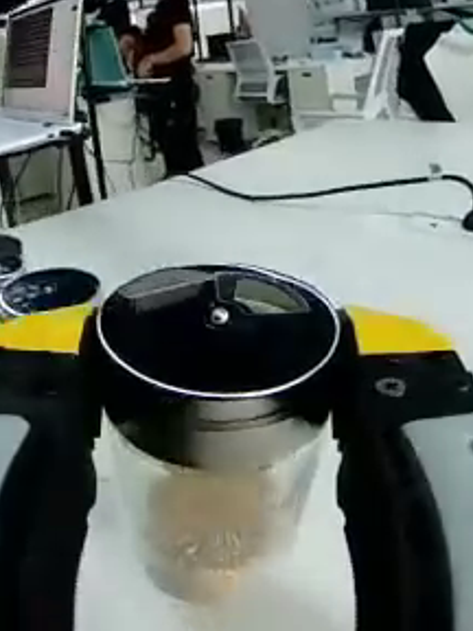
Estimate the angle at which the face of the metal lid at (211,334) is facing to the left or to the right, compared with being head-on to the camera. right by 1 degree
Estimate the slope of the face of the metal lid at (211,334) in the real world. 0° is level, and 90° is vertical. 11 degrees
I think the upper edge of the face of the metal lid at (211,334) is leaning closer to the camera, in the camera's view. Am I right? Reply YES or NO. NO
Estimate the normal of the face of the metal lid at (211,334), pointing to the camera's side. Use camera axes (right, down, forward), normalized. x=0.04, y=-0.76, z=-0.65
